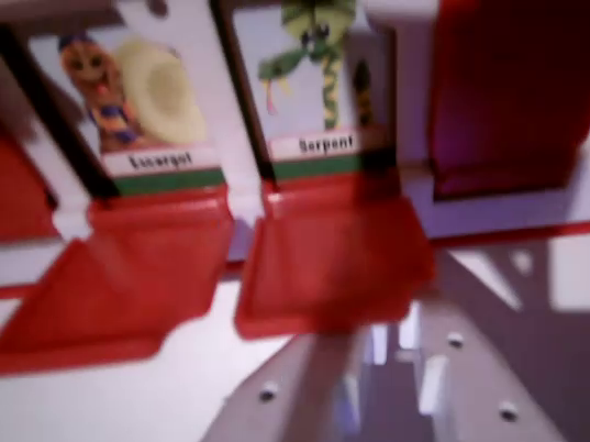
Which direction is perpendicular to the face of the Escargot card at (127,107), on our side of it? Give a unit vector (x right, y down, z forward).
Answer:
[-0.10, 0.63, -0.77]
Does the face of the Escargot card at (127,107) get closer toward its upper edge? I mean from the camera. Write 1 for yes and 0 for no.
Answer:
1
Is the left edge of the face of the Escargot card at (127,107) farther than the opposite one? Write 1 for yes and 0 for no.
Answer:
1
